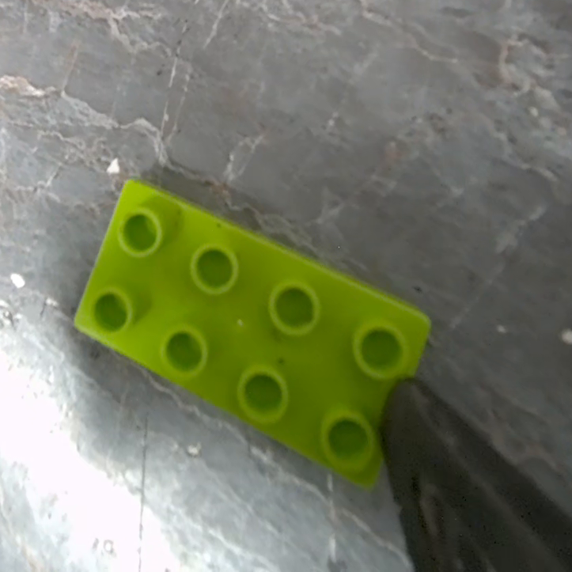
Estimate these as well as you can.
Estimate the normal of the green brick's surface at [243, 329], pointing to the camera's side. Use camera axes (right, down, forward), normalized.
(0.03, 0.15, -0.99)
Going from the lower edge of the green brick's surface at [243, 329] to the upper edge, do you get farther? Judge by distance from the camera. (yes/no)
No
